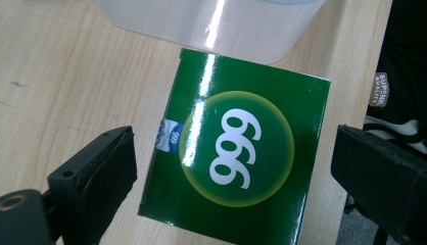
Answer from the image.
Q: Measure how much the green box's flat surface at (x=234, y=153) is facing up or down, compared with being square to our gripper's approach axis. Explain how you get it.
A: Normal (right, down, forward): [-0.06, -0.09, -0.99]
Fingers: [-0.01, -0.30, 0.95]
Result: 23° up
